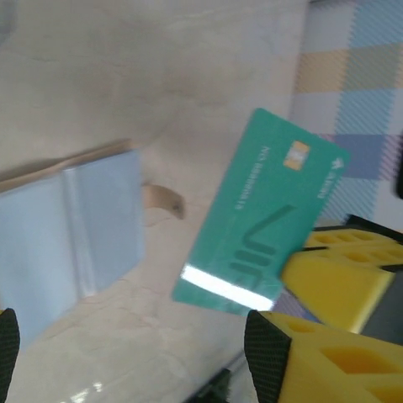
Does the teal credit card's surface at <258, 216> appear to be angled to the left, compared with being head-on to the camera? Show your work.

Normal (right, down, forward): (0.34, 0.27, -0.90)
Result: no

